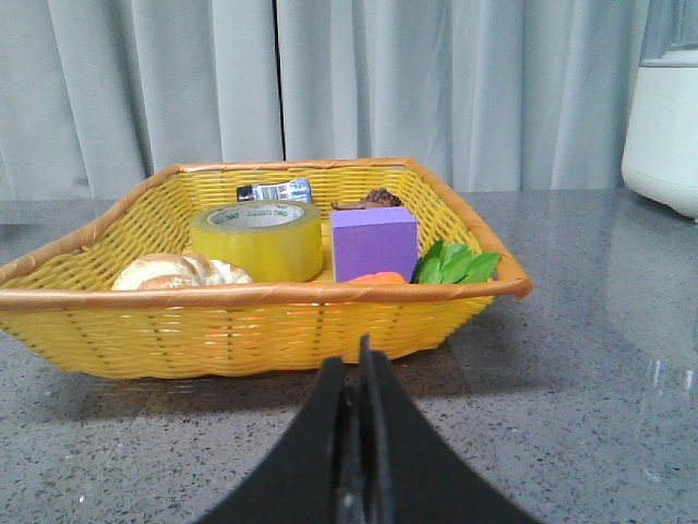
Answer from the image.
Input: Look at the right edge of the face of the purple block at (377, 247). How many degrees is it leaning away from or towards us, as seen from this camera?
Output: 7 degrees away from us
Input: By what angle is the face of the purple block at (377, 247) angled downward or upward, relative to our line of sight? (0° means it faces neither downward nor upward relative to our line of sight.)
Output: 16 degrees downward
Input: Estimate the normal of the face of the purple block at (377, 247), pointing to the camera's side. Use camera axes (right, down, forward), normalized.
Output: [0.07, 0.29, -0.95]
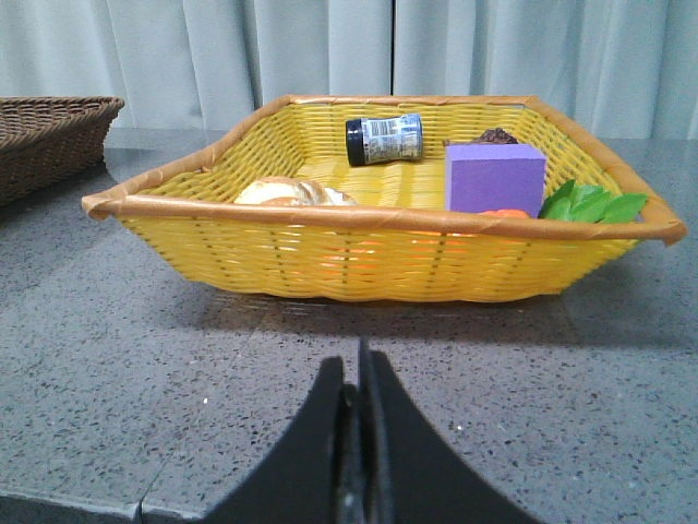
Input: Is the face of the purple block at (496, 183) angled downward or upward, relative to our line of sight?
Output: downward
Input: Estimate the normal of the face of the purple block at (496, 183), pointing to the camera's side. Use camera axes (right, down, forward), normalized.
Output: [-0.10, 0.38, -0.92]
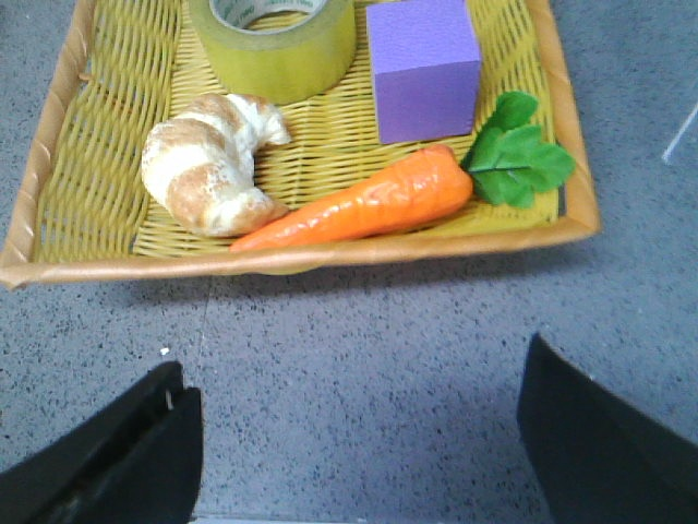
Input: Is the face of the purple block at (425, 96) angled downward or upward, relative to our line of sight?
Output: downward
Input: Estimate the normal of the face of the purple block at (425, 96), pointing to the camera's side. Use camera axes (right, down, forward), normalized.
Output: [0.06, 0.87, -0.49]
